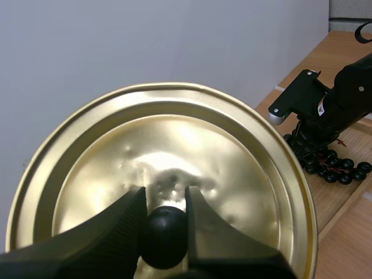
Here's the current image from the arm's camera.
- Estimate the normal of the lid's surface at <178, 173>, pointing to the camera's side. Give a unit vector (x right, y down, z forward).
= x=-0.04, y=-0.14, z=-0.99
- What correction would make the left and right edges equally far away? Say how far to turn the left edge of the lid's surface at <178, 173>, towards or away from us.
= Turn it towards us by 4°.
